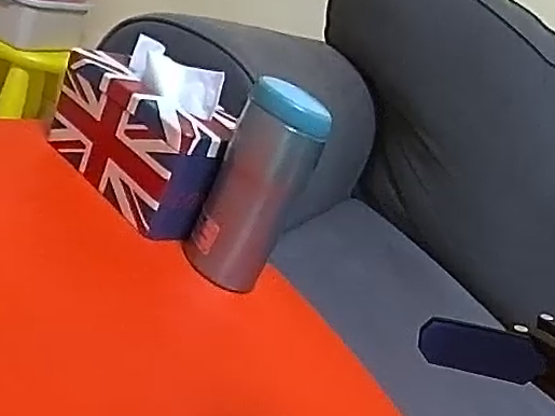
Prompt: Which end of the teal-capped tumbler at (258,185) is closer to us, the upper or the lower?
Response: Upper

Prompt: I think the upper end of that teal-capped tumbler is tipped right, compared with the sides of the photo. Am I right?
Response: Yes

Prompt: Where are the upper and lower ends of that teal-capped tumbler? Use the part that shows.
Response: (300,87) and (211,281)

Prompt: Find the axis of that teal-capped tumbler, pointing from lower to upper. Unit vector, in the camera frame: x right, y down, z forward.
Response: (0.47, -0.83, -0.31)

